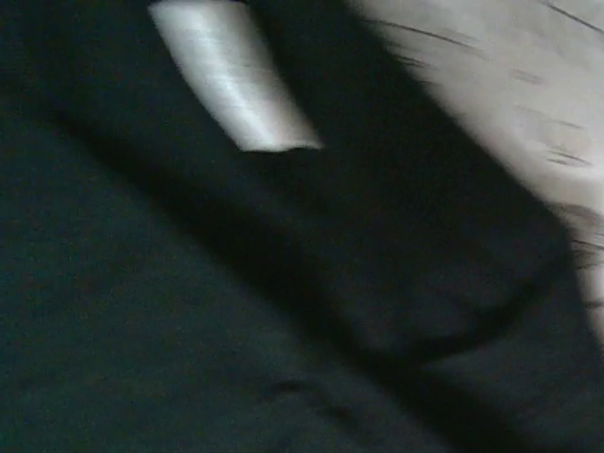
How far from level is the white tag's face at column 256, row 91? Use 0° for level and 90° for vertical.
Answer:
4°
